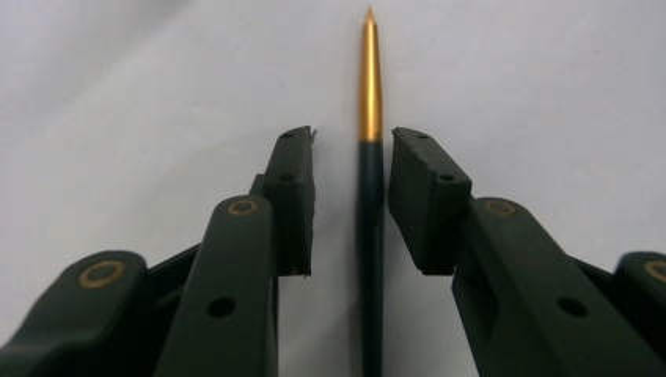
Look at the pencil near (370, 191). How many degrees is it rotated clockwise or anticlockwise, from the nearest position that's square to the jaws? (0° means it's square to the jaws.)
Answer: 0°
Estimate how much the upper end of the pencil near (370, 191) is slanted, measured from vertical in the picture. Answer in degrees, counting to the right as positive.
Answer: 0
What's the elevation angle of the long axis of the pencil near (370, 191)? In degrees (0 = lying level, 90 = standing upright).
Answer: 1°
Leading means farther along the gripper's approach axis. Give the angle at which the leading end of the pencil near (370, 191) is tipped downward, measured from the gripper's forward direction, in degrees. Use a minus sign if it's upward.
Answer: -74
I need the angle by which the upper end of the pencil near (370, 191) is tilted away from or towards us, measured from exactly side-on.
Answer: 2° towards
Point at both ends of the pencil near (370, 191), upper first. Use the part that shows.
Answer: (370, 8) and (370, 376)
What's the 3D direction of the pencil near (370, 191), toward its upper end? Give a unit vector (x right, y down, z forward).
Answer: x=0.00, y=-1.00, z=-0.02
